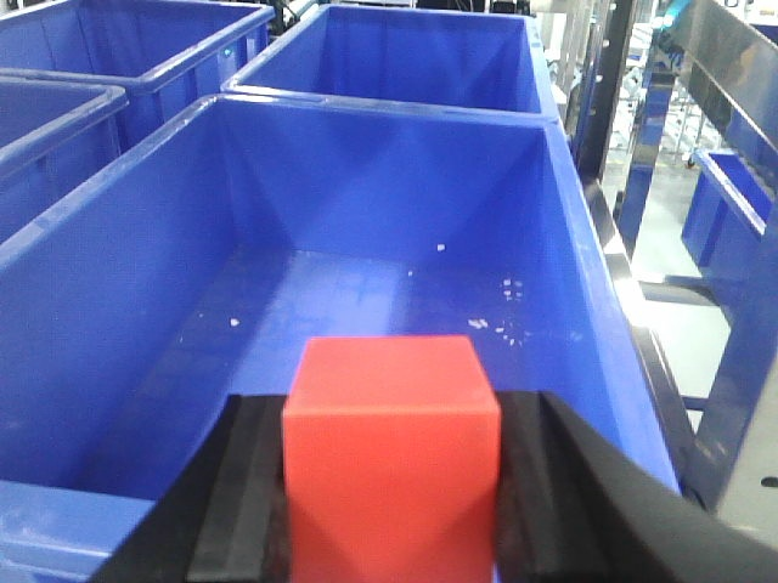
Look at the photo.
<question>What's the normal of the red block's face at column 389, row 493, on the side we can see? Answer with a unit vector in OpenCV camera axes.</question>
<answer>[0.07, 0.31, -0.95]</answer>
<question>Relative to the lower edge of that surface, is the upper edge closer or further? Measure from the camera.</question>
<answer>closer</answer>
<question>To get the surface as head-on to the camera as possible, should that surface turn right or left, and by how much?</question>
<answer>turn it 5° left</answer>
